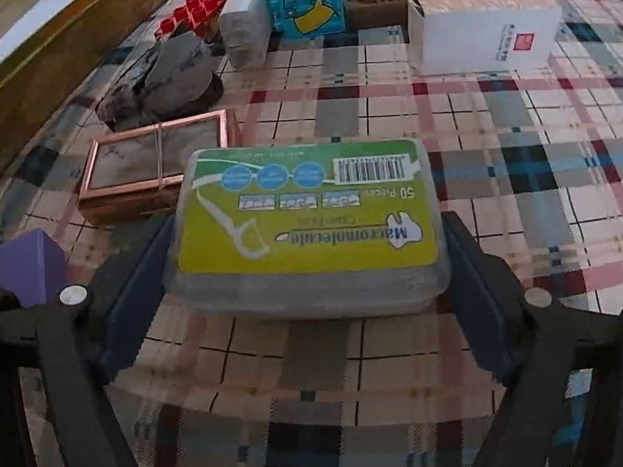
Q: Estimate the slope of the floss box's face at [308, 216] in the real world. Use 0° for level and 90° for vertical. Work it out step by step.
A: Normal (right, down, forward): [-0.07, -0.44, -0.89]
Up: [-0.13, -0.50, -0.86]
Result: 5°
